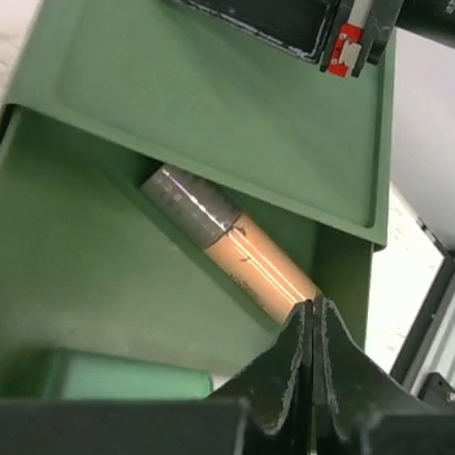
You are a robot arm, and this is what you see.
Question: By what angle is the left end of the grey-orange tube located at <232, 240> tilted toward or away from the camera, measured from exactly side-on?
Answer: Toward by 18 deg

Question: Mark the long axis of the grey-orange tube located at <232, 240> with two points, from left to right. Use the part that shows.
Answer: <159, 168> and <303, 309>

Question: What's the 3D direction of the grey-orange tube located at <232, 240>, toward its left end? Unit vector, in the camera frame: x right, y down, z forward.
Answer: (-0.68, -0.68, -0.27)

